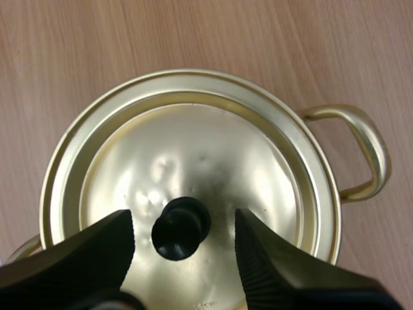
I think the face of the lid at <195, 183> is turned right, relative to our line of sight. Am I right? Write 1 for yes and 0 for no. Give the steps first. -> Normal (right, down, forward): (-0.13, -0.02, -0.99)
Result: 0
